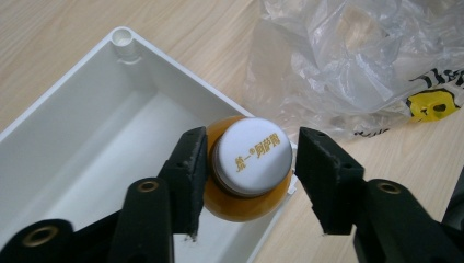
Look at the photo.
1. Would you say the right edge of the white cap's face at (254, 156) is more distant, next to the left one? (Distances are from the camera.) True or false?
True
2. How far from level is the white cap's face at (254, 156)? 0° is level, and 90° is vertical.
7 degrees
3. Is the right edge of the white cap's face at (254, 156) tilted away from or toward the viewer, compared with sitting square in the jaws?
Away from the viewer
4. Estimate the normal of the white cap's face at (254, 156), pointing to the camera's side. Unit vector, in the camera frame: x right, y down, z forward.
[0.21, -0.21, -0.96]
